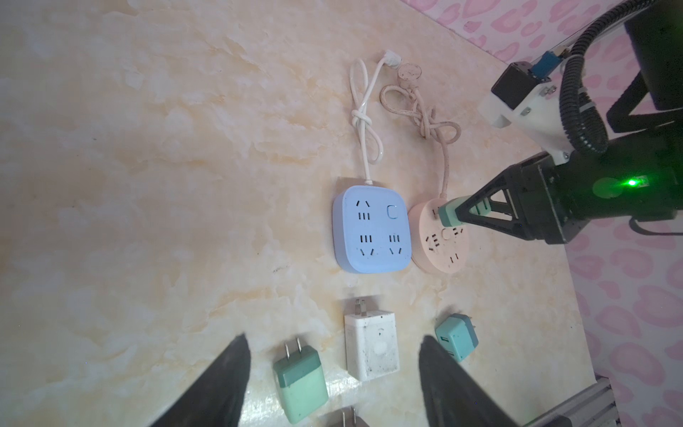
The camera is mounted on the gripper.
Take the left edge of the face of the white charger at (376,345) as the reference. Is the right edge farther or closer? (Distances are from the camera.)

farther

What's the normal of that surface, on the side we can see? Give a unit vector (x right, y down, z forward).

x=0.47, y=-0.21, z=-0.86

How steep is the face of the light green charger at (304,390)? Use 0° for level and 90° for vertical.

2 degrees

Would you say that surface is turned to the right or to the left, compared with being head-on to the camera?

to the right

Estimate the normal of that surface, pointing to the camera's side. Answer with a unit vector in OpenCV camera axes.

x=0.49, y=-0.18, z=-0.85

